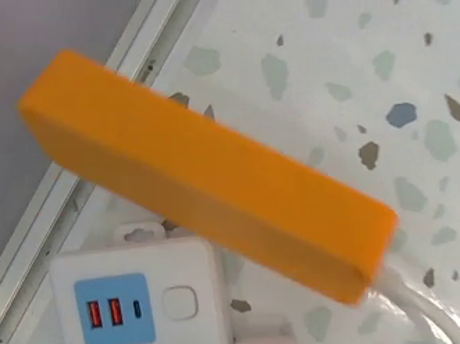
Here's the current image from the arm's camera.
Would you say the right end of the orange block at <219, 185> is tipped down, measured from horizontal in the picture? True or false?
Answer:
True
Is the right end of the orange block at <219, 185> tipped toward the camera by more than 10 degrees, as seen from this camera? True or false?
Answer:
True
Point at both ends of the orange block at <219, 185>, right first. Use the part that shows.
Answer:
<380, 265> and <25, 90>
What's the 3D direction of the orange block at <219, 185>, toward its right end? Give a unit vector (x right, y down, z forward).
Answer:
(0.87, 0.41, -0.28)
